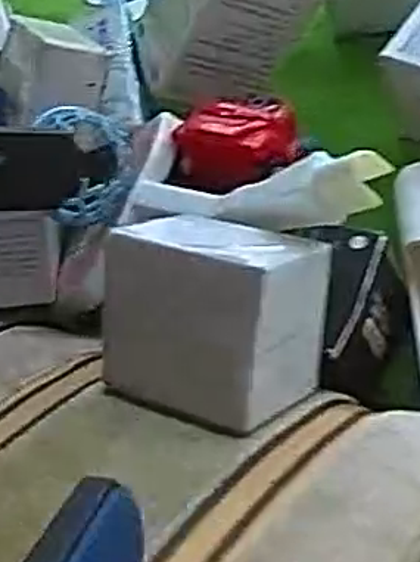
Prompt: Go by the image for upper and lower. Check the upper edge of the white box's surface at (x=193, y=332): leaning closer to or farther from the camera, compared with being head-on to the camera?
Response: closer

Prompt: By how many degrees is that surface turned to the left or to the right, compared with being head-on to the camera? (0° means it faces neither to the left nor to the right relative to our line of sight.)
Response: 36 degrees left

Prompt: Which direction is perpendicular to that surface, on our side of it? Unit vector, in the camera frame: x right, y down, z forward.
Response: (-0.56, 0.14, -0.82)

